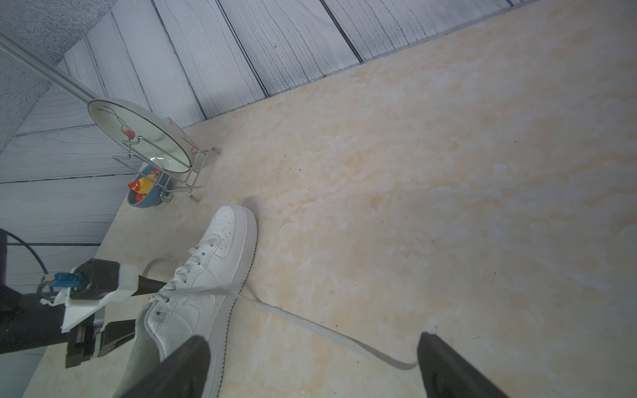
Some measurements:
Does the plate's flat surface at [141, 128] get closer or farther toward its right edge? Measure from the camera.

closer

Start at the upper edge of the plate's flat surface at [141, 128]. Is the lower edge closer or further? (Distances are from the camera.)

further

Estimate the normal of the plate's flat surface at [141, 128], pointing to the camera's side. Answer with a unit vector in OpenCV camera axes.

x=-0.23, y=0.80, z=-0.56

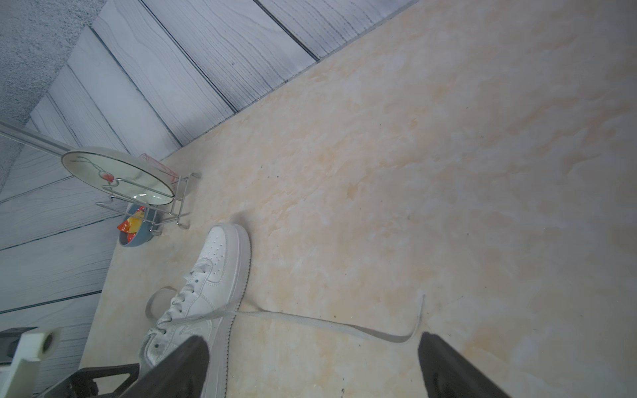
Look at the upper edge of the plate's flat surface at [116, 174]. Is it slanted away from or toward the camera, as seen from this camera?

toward

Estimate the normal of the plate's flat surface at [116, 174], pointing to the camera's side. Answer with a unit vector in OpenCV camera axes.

x=-0.03, y=0.85, z=-0.52

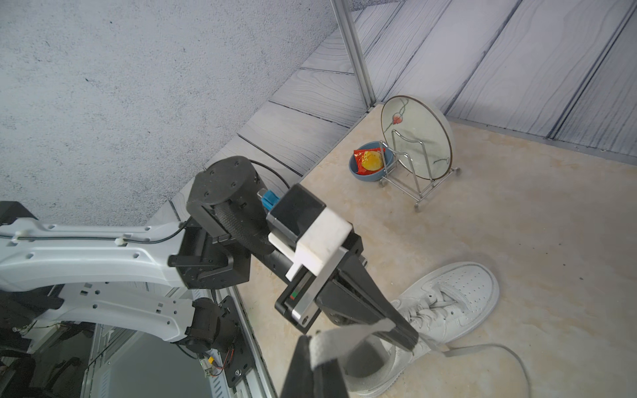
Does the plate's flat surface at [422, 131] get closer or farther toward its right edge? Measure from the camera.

closer

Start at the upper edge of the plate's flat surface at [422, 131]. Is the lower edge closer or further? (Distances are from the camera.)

further

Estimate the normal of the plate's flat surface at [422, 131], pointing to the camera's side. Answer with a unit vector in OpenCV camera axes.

x=-0.80, y=0.57, z=-0.18

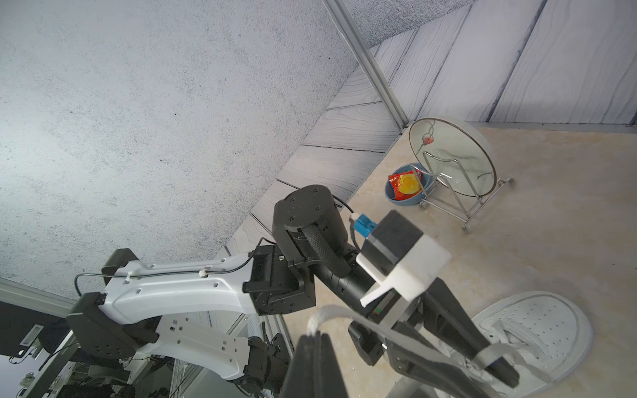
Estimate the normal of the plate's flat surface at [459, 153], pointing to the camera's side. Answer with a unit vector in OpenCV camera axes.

x=-0.76, y=0.65, z=-0.06

